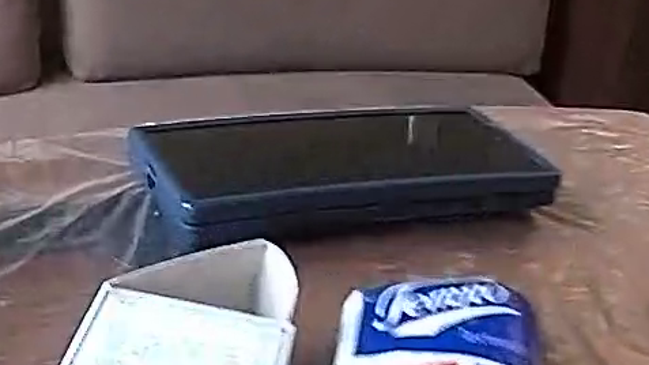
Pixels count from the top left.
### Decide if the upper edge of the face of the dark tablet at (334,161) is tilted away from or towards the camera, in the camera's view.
Away.

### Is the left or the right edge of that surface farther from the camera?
Right.

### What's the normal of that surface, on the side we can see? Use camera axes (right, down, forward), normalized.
(0.12, -0.89, -0.44)

